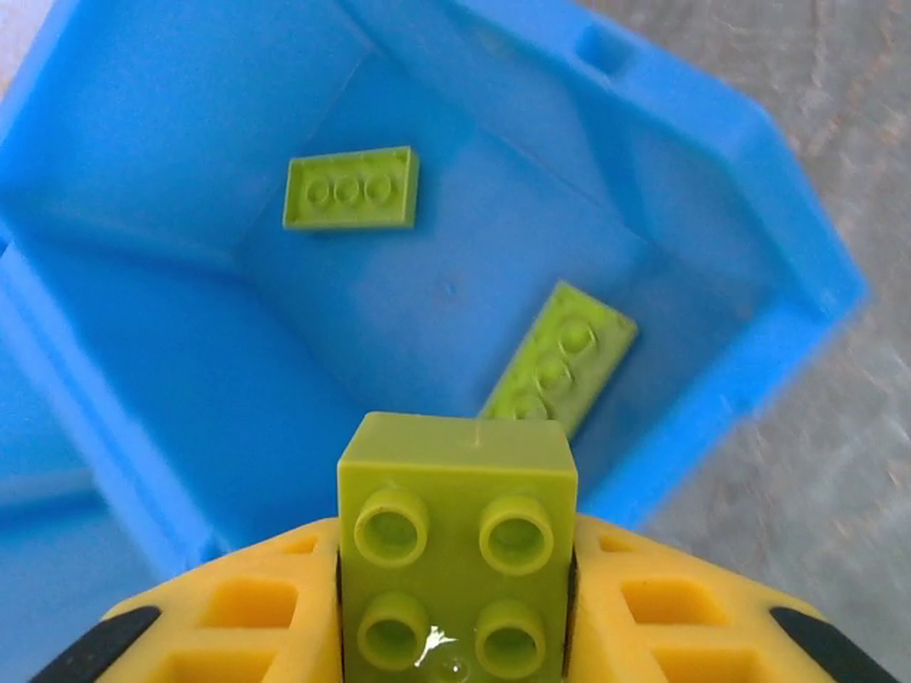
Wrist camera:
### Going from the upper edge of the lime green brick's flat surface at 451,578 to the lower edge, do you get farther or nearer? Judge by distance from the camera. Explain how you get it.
Normal (right, down, forward): x=-0.04, y=0.17, z=-0.98
Result: farther

